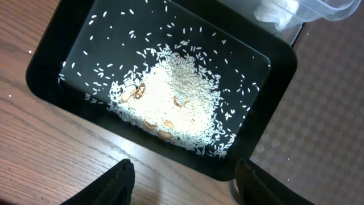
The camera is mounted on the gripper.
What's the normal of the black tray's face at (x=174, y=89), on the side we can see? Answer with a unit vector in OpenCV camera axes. [0.10, 0.08, -0.99]
